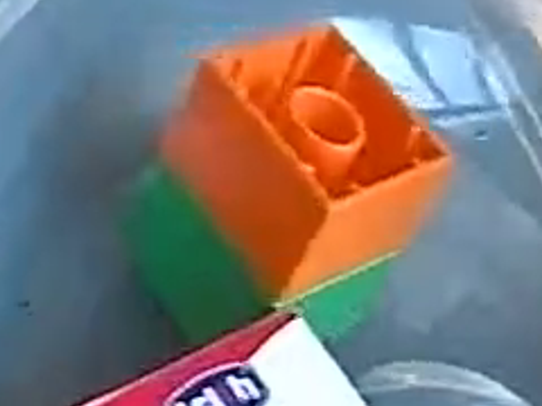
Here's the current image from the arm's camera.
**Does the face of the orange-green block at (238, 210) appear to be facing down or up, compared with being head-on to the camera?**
down

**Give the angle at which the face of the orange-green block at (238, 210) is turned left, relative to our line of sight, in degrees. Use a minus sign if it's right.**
44

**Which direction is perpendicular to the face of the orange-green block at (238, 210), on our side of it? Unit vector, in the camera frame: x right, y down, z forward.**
(-0.66, 0.22, -0.72)

